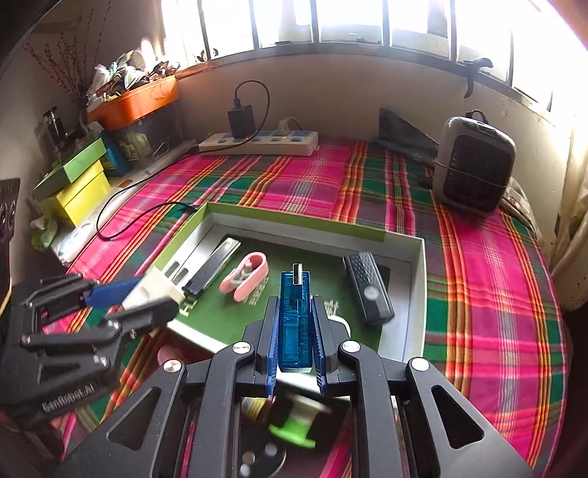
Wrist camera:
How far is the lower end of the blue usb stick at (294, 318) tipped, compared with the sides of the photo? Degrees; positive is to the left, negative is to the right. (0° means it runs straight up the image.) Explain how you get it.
Ends: lower (294, 372); upper (294, 264)
Result: 0

